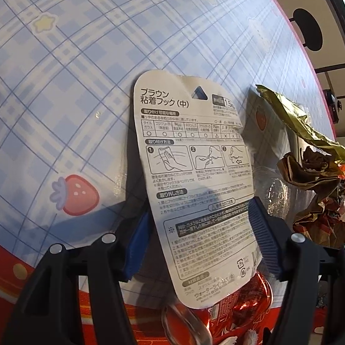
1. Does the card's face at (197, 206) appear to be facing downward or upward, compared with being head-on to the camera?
Up.
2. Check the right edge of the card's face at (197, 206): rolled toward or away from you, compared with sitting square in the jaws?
Away.
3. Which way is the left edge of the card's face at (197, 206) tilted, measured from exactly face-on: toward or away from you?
Toward.
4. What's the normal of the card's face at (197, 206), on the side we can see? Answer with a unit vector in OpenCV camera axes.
[0.48, -0.29, -0.83]
